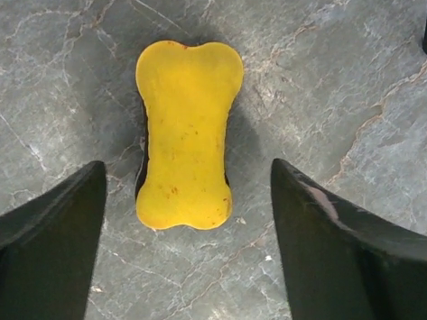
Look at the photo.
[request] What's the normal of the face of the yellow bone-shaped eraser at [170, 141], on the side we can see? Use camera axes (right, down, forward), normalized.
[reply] (0.14, 0.37, -0.92)
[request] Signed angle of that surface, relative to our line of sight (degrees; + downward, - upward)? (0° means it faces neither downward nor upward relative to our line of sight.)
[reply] 19
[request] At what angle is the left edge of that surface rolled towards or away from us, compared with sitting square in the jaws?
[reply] towards us by 5 degrees
